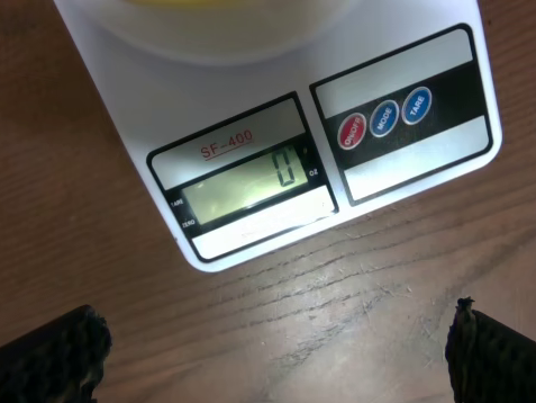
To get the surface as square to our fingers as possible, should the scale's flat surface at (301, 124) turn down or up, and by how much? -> turn it 8° down
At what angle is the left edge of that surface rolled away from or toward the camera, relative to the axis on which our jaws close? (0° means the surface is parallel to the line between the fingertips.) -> 4° toward
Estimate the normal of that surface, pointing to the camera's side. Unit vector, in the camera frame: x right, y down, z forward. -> (0.03, 0.31, -0.95)
